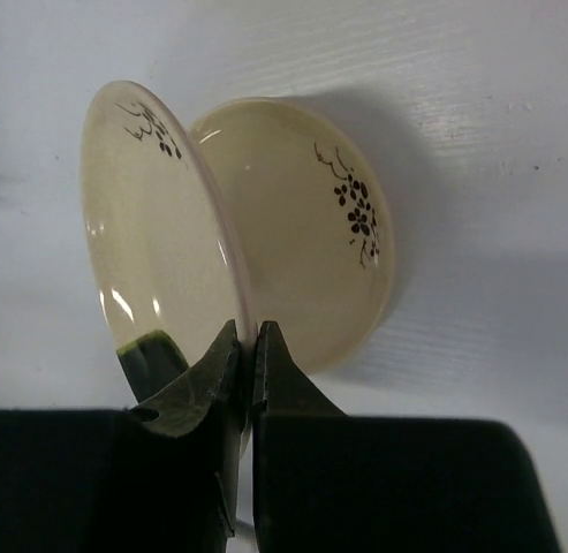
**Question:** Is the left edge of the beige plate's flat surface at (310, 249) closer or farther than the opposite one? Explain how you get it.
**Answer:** Normal (right, down, forward): (-0.54, 0.25, -0.81)
Result: Farther

